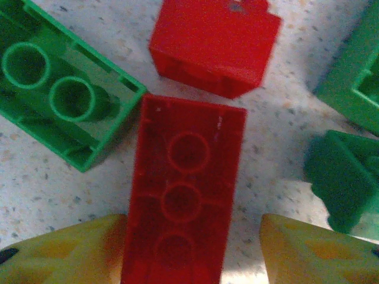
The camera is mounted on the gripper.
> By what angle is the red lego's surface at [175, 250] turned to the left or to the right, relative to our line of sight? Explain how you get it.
Normal (right, down, forward): x=-0.02, y=0.01, z=-1.00
Result: Left by 5°
